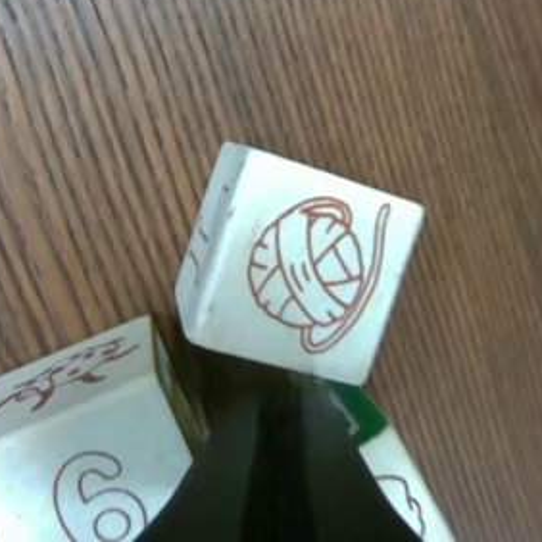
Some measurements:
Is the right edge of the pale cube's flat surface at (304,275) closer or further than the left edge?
Further

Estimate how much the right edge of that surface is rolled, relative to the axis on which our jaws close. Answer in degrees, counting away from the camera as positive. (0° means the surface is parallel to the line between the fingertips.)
13

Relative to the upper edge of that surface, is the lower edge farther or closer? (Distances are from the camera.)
Farther

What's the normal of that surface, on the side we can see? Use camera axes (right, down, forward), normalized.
x=0.21, y=0.20, z=-0.96

